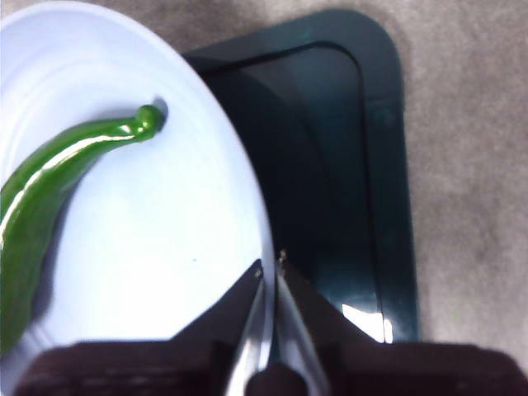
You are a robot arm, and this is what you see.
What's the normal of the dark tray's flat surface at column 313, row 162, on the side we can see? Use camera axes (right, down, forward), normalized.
(-0.44, 0.09, -0.89)
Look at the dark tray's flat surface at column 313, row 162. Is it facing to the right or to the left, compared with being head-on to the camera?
to the left
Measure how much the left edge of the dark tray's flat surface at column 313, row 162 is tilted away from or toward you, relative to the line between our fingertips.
26° away from me
